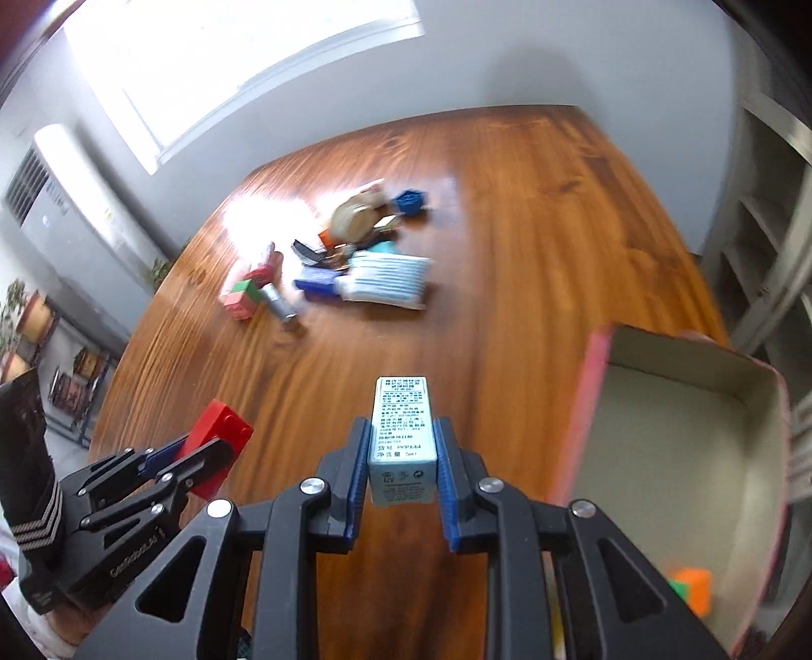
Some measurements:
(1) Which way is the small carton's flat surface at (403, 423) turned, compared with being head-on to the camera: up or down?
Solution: up
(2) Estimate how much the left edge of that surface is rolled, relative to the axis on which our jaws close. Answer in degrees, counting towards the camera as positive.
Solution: -2
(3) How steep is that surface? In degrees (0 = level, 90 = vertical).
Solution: 36 degrees
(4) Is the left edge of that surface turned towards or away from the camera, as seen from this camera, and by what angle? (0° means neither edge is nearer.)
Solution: away by 2 degrees
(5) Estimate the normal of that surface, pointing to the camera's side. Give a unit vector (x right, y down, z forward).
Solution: [-0.02, -0.93, -0.36]
